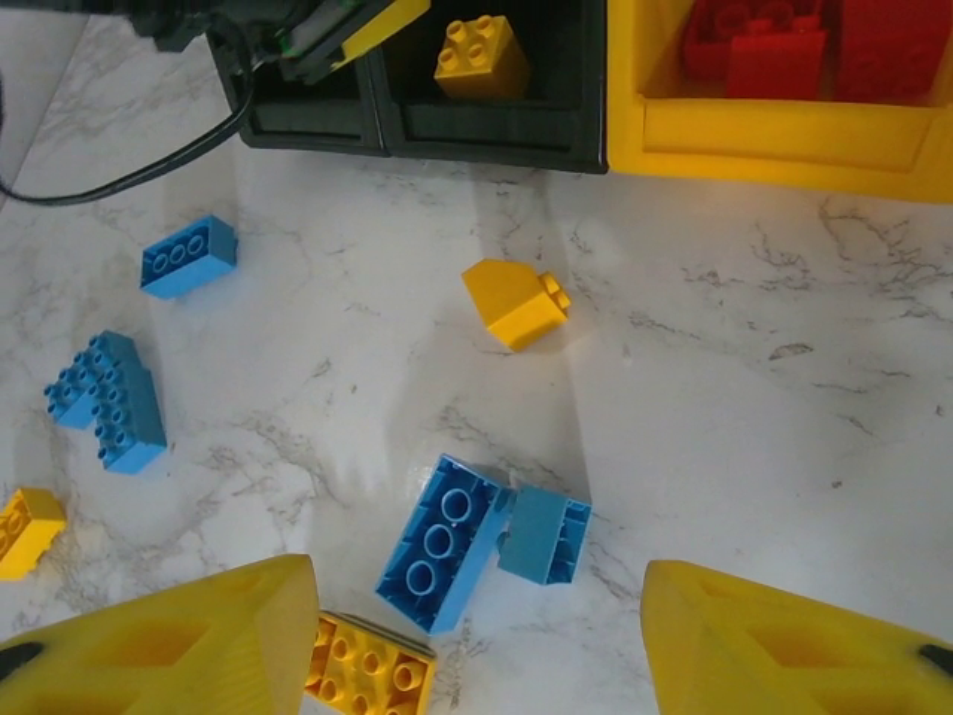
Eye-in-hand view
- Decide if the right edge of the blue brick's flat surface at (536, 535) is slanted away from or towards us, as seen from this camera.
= Towards
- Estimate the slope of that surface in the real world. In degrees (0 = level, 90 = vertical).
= 0°
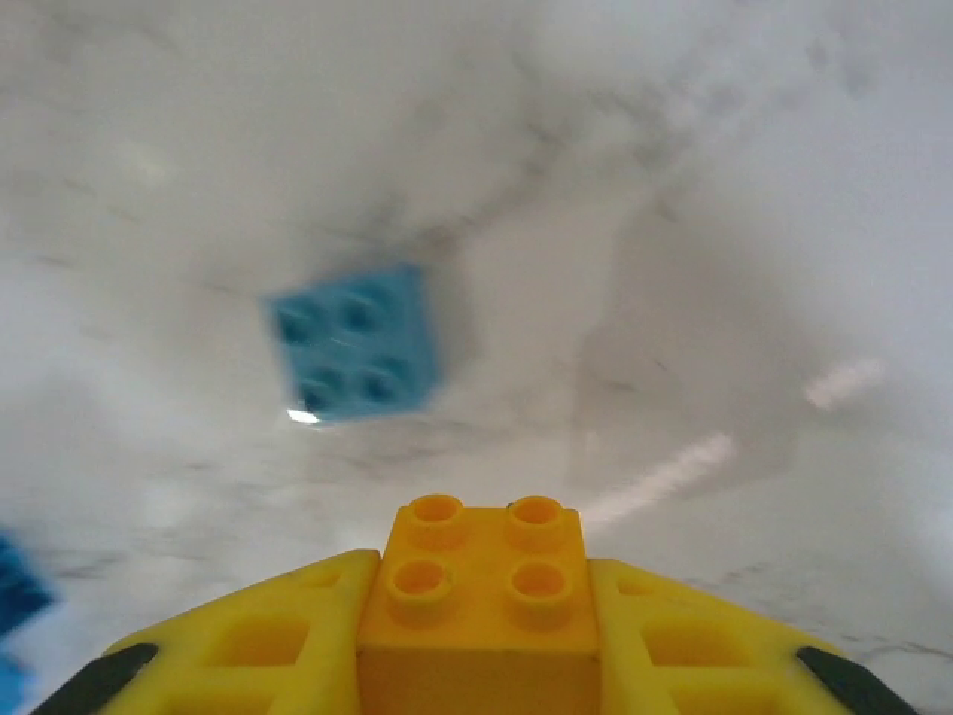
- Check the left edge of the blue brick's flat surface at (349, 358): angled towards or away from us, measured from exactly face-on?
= Away
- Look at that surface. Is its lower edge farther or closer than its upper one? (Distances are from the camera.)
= Farther
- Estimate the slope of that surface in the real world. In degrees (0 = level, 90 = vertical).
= 3°
